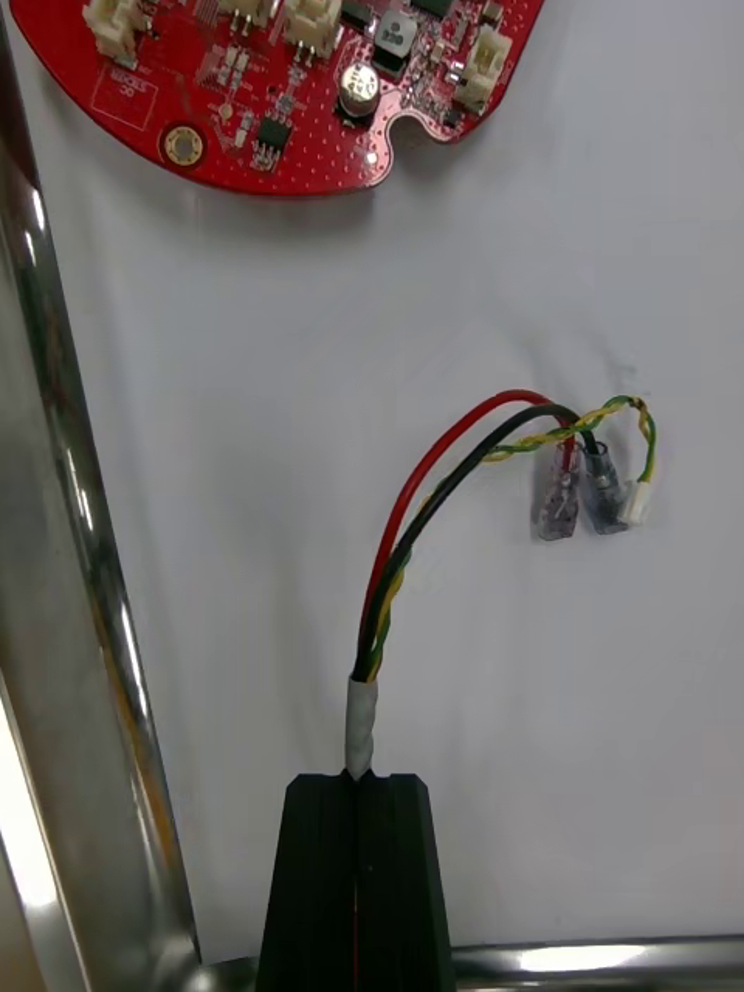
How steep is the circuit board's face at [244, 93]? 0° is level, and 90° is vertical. 8 degrees
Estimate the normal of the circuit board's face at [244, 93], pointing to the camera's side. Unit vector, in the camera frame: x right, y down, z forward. (0.06, 0.18, -0.98)
